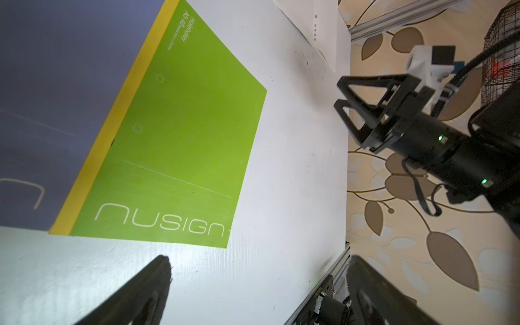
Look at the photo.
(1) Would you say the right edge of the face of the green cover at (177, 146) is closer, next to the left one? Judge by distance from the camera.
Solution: no
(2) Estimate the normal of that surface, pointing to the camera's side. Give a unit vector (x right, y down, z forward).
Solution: (0.76, 0.03, -0.65)
